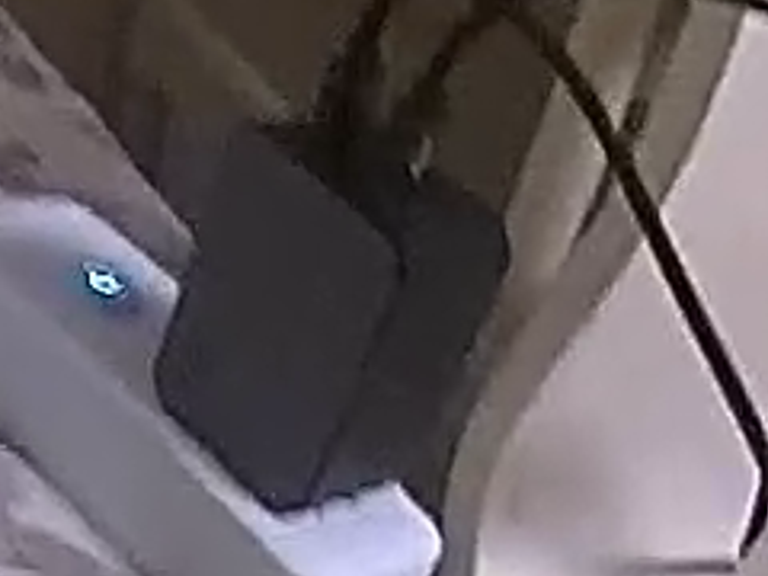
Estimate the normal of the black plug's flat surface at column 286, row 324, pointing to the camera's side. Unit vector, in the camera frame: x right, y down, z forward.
x=-0.55, y=0.19, z=-0.82

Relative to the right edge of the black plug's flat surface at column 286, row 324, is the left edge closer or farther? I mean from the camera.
Farther.

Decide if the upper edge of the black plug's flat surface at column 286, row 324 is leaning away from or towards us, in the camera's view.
Towards us.

